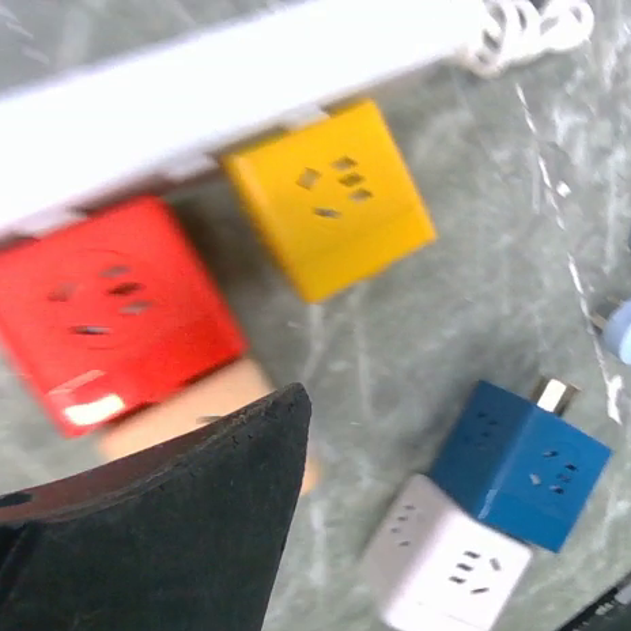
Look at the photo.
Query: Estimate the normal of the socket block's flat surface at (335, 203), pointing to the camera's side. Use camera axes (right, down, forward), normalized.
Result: (0.18, 0.11, -0.98)
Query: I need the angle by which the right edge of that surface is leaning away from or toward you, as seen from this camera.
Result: 12 degrees away
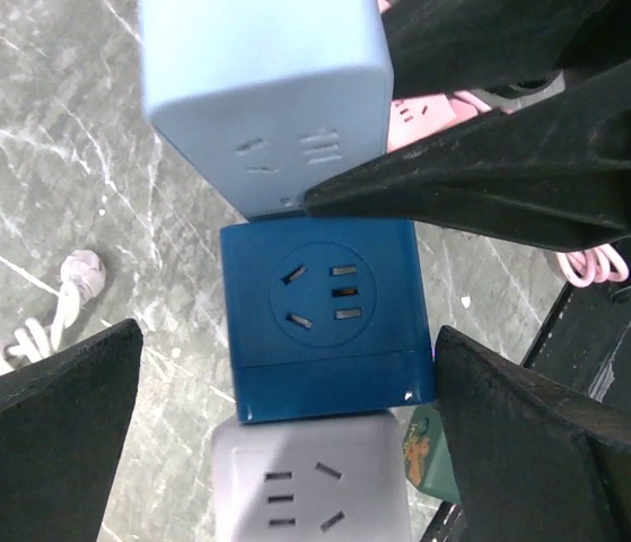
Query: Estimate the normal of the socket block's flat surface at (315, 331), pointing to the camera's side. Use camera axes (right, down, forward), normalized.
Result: (-0.07, -0.11, -0.99)
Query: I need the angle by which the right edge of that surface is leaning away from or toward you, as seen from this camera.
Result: 4 degrees toward
